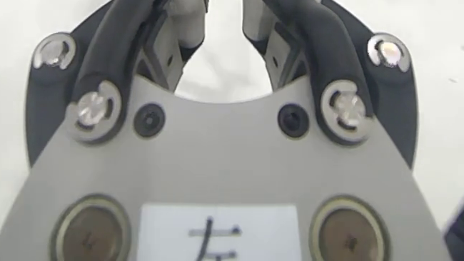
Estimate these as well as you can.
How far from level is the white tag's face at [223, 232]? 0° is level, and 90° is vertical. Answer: 55°
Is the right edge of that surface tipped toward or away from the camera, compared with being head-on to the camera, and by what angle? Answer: 0°
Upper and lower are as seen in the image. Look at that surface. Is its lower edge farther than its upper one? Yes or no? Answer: no
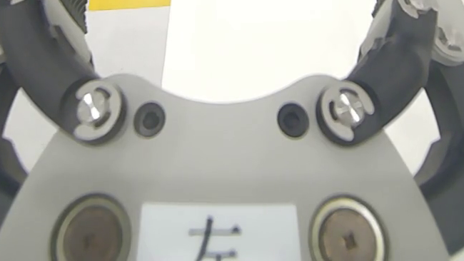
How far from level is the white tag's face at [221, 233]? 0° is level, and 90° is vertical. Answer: 14°
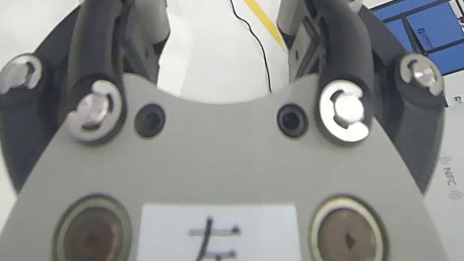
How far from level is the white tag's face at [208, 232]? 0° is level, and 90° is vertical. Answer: 52°
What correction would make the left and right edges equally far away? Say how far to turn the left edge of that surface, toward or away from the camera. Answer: turn it 5° away from the camera
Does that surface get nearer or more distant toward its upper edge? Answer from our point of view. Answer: more distant
